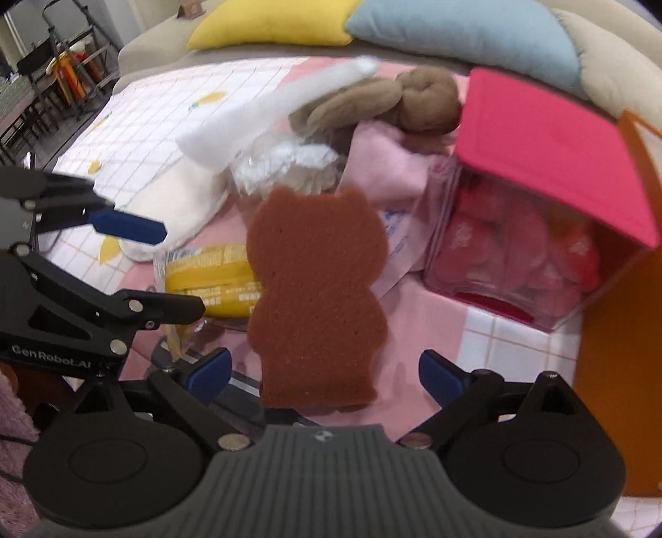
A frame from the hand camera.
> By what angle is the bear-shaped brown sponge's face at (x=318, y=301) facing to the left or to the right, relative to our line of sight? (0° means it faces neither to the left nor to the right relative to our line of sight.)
7° to the right
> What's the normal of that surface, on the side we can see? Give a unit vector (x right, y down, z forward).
[0.17, -0.08, -0.98]
